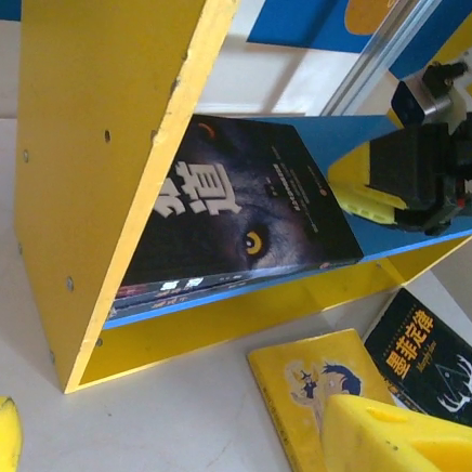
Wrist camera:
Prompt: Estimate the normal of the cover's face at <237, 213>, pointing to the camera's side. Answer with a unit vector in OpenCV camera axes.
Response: (0.48, -0.51, -0.71)

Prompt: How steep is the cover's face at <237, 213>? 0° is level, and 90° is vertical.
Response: 6 deg

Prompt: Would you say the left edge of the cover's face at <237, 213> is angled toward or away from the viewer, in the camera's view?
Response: toward

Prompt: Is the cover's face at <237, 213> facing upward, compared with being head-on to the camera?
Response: yes

